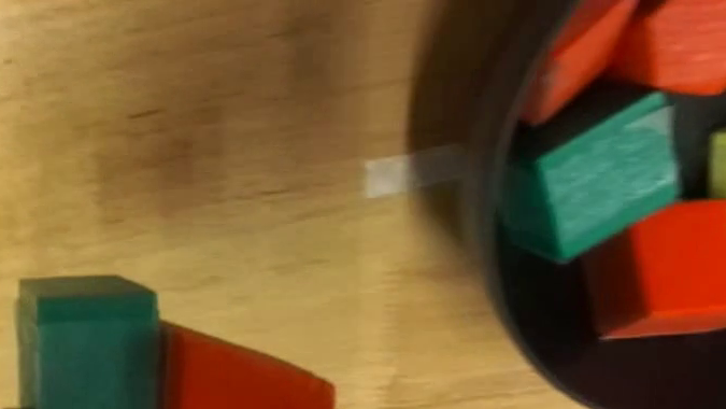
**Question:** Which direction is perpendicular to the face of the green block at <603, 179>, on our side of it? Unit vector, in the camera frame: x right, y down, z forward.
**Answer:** (0.46, 0.24, -0.86)

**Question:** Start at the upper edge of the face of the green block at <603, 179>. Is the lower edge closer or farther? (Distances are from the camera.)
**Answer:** farther

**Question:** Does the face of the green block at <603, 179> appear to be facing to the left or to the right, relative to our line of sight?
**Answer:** to the right

